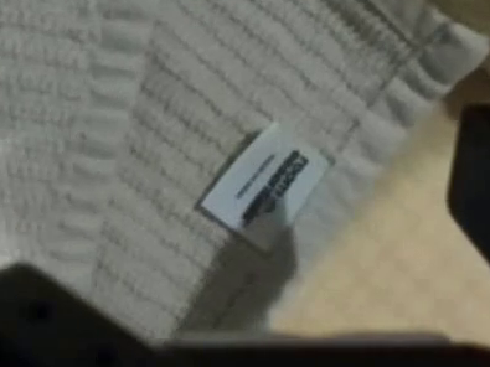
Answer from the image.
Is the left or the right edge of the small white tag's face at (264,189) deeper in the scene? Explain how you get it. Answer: Normal (right, down, forward): [0.43, 0.27, -0.86]
Result: Right
